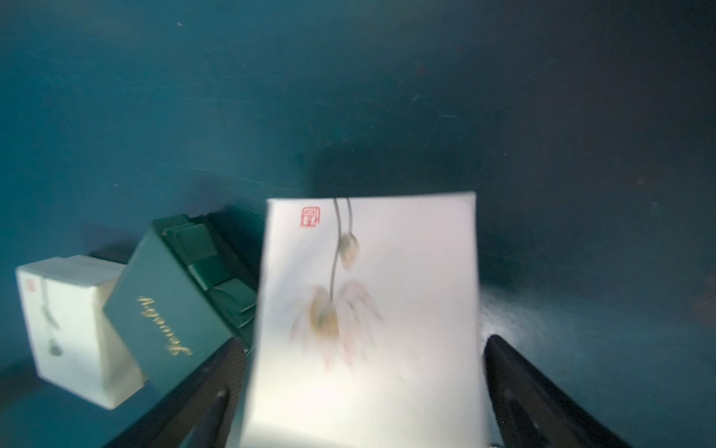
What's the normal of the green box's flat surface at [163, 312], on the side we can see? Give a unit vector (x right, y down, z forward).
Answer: x=-0.31, y=0.20, z=-0.93
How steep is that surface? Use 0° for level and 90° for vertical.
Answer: 1 degree
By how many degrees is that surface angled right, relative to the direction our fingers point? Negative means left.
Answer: -19
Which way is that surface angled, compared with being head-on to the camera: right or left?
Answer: left
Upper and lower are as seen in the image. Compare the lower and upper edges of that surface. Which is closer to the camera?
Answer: upper
